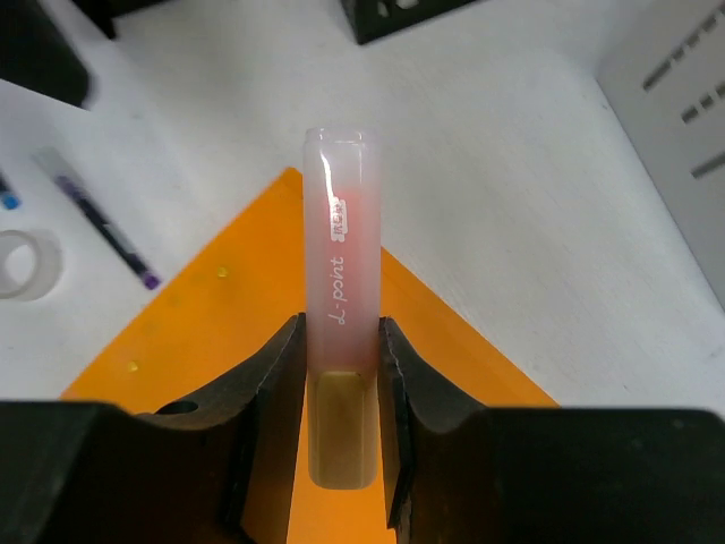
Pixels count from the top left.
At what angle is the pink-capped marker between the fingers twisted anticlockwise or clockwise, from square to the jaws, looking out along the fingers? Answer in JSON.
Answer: {"direction": "clockwise", "degrees": 1}
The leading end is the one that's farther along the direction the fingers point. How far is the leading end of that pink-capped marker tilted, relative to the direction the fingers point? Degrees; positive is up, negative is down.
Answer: 47
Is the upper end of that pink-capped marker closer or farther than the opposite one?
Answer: Closer.
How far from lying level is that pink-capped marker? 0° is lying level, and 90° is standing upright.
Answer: 16 degrees.
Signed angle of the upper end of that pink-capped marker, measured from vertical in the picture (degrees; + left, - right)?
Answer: -1
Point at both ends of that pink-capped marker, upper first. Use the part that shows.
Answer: 344,129 and 340,489
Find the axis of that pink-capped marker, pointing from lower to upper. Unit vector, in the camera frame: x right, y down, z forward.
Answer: x=0.02, y=-0.99, z=-0.12
